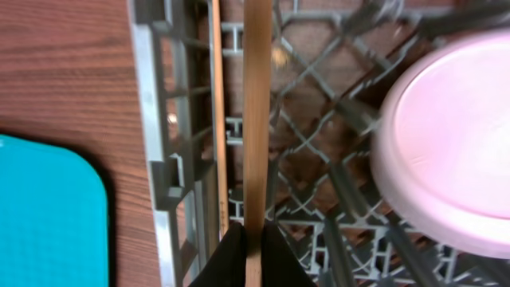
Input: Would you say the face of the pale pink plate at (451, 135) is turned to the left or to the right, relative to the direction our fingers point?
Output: left
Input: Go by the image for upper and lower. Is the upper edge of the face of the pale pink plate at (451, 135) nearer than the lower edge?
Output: no
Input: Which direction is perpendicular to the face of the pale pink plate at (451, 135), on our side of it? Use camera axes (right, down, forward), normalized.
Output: x=-0.48, y=-0.12, z=-0.87
